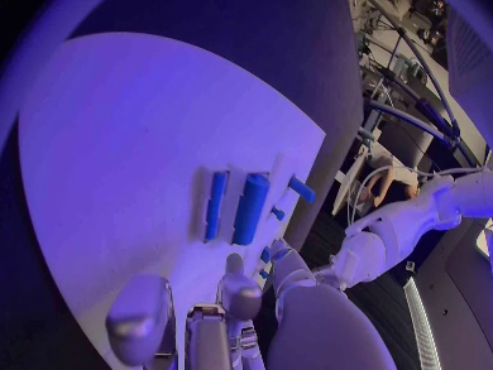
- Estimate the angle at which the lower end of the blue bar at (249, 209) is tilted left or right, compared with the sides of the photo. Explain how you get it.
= Ends: lower (240, 245); upper (259, 173)
Result: 15° left
